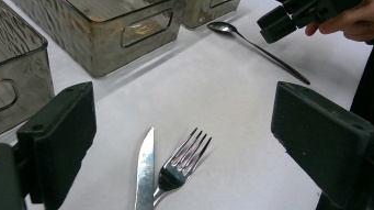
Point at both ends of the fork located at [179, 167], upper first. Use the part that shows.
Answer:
[204, 132] and [152, 204]
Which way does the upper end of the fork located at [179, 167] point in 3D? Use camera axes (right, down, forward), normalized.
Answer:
[0.51, -0.54, 0.67]
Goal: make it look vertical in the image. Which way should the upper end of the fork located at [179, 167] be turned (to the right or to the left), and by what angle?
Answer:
Turn it 36° left.
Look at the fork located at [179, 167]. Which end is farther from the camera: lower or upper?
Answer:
Upper.
